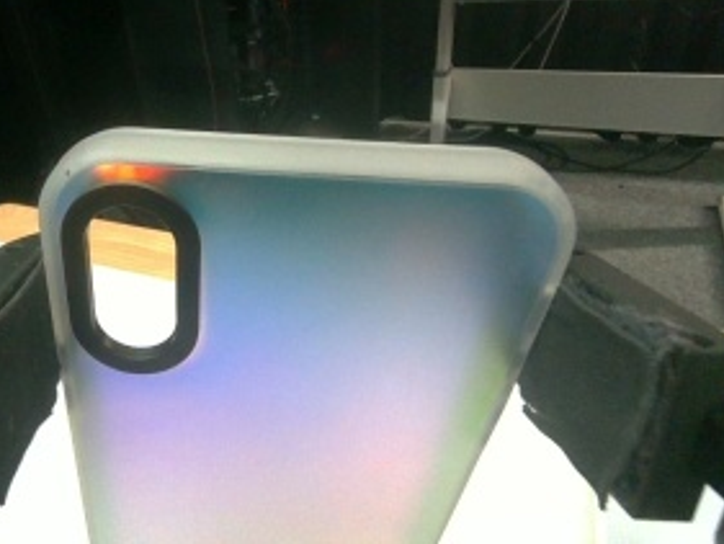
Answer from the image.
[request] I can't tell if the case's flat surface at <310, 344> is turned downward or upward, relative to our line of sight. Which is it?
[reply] down
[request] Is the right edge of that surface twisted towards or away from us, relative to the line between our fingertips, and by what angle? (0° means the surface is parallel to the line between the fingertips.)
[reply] 2 deg towards
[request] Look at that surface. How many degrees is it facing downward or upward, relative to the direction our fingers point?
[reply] 10 deg down
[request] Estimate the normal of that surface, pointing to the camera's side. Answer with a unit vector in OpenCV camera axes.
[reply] (0.18, 0.53, -0.83)
